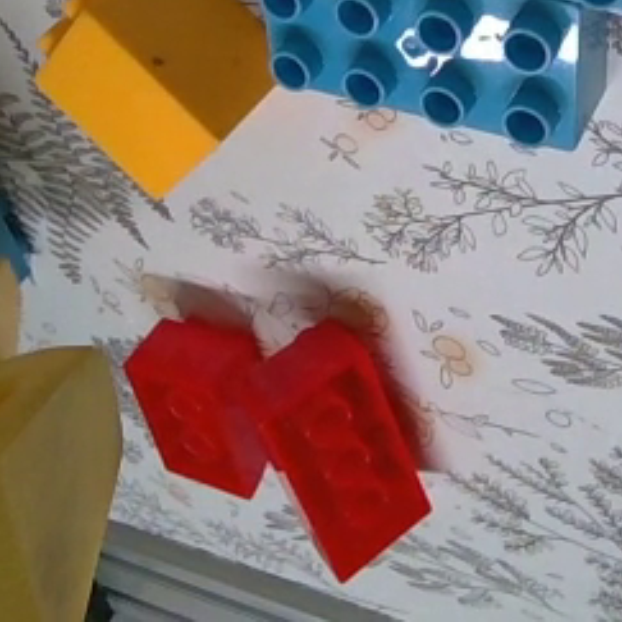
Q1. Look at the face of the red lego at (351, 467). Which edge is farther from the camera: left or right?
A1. The right edge

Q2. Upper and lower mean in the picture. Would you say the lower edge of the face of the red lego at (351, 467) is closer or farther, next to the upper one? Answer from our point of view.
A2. Farther

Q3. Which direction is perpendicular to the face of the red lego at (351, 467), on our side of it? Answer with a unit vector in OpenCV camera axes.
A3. x=0.41, y=0.41, z=-0.81

